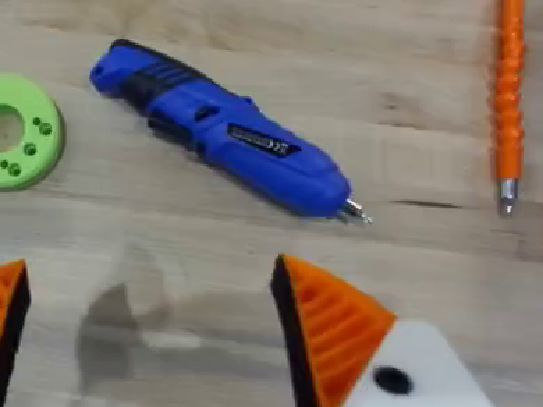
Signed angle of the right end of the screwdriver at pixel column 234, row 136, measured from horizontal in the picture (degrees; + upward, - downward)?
-33
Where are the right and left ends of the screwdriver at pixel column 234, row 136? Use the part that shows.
column 369, row 224 and column 102, row 50
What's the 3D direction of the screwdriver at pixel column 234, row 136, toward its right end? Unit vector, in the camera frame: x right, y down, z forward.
[0.82, 0.57, 0.03]
